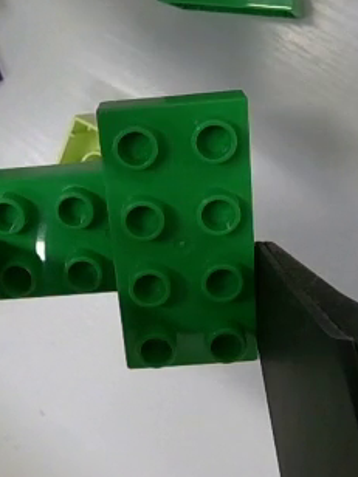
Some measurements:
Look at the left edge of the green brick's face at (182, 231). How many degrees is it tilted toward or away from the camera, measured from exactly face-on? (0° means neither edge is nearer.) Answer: 1 degree toward the camera
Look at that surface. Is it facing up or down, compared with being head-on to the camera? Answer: down
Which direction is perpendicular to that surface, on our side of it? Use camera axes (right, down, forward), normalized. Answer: [0.02, 0.33, -0.94]
